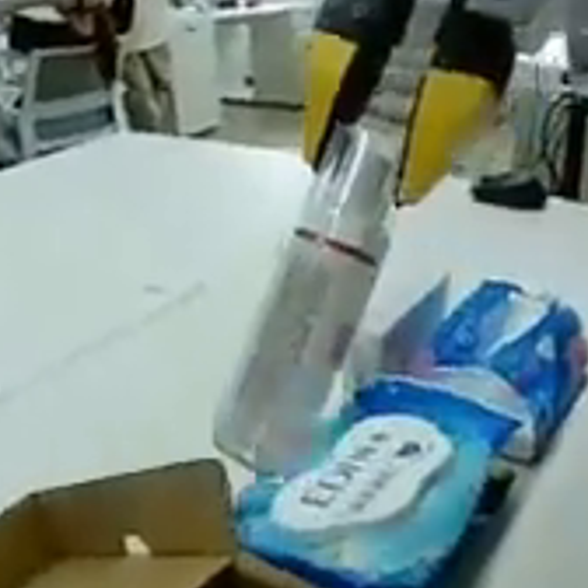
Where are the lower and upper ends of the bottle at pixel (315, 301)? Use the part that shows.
(254, 469) and (375, 132)
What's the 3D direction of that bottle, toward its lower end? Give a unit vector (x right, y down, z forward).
x=-0.34, y=0.94, z=0.06
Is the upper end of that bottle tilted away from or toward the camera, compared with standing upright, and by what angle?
23 degrees away
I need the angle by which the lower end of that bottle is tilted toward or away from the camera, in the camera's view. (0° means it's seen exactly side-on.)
3 degrees away
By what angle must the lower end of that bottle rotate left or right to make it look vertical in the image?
turn it 20 degrees right
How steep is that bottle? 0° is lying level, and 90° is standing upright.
59 degrees
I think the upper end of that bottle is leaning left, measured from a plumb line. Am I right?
no
